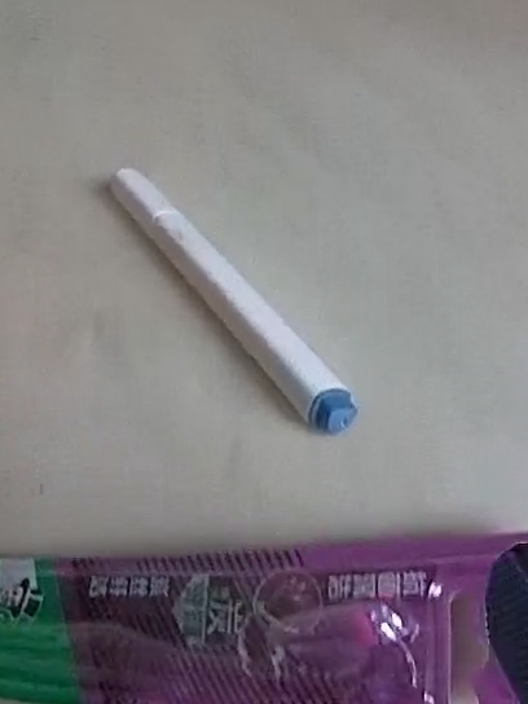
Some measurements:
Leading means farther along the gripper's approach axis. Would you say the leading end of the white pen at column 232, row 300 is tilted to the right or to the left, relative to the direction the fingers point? left
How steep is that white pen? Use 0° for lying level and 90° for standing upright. 1 degree
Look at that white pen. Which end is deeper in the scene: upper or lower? upper
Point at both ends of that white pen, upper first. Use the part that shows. column 115, row 171 and column 347, row 429
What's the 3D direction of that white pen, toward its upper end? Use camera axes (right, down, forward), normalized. [-0.54, -0.62, 0.57]
